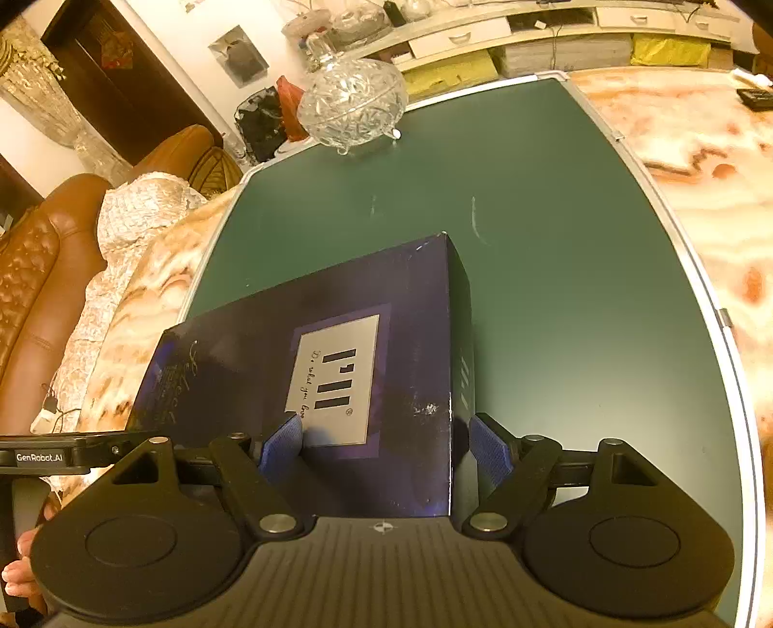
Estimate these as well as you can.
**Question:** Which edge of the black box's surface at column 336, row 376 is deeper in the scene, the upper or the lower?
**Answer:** upper

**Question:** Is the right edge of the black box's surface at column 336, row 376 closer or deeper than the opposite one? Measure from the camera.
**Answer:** closer

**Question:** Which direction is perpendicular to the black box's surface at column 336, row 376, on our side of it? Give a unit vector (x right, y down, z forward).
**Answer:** (-0.42, -0.55, -0.73)

